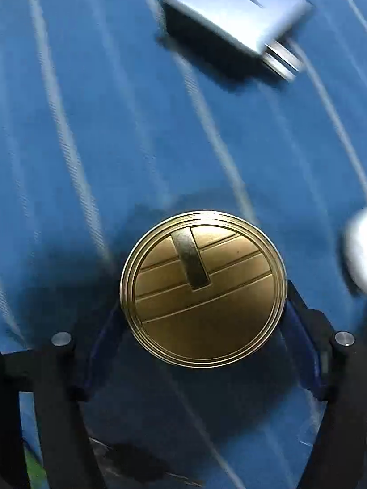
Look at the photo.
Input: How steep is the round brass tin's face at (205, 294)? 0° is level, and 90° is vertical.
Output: 5°
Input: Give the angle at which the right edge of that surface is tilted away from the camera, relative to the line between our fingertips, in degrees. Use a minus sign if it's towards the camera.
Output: 3
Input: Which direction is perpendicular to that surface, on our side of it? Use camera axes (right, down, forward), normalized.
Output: [0.00, 0.02, -1.00]
